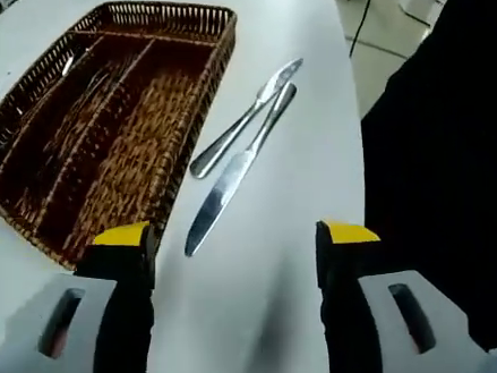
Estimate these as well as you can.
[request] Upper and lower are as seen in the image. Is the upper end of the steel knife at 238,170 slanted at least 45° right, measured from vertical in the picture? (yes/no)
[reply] no
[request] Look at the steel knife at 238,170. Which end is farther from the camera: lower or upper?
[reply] the upper end
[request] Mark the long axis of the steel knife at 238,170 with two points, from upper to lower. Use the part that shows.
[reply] 292,84 and 181,252
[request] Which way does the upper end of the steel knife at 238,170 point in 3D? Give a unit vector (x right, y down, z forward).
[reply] [0.49, -0.79, 0.37]
